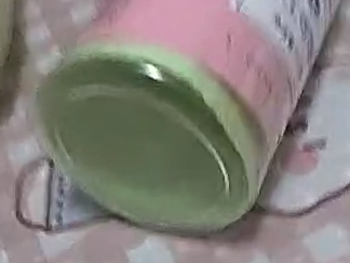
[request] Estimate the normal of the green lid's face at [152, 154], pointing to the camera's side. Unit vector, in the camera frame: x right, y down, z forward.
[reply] (-0.37, 0.66, -0.65)
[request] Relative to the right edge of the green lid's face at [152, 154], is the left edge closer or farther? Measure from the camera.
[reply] Farther
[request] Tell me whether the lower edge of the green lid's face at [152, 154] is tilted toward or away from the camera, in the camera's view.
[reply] Away
